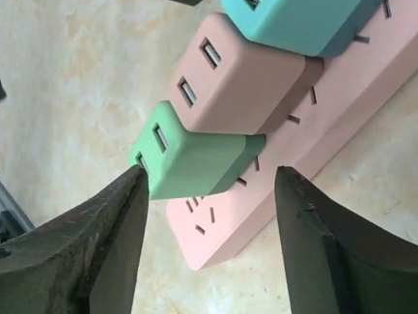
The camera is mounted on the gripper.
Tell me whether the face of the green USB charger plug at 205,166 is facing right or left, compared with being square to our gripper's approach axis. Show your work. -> Normal (right, down, forward): x=0.40, y=0.76, z=-0.51
Fingers: x=0.02, y=-0.82, z=0.57
Result: Right
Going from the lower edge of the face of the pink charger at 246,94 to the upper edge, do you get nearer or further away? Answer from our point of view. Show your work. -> Normal (right, down, forward): x=0.40, y=0.74, z=-0.53
Result: Nearer
